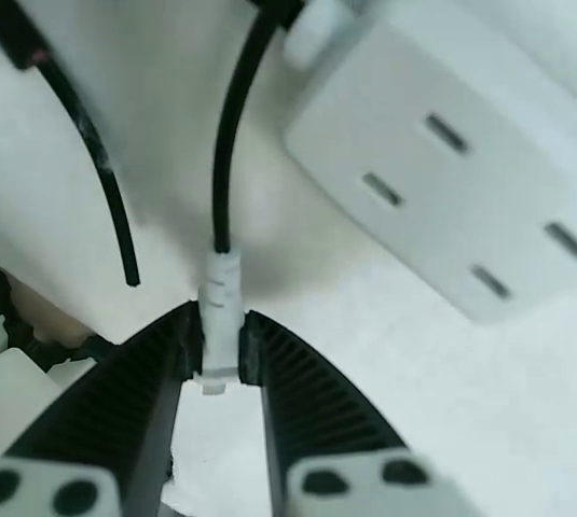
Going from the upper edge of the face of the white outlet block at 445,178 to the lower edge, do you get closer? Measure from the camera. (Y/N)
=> N
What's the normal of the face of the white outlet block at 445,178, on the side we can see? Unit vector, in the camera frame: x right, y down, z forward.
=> [-0.31, 0.60, -0.74]
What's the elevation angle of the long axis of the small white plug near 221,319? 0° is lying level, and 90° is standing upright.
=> 27°
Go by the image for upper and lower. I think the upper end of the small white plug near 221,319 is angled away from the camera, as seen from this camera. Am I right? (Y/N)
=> N
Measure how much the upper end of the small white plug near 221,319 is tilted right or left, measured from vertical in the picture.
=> right by 1°
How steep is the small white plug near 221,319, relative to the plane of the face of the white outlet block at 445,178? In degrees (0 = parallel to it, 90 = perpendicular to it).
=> 25°
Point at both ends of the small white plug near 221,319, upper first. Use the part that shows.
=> 222,247 and 219,394
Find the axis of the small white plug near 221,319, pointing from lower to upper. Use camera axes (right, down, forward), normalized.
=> [0.05, -0.97, -0.24]
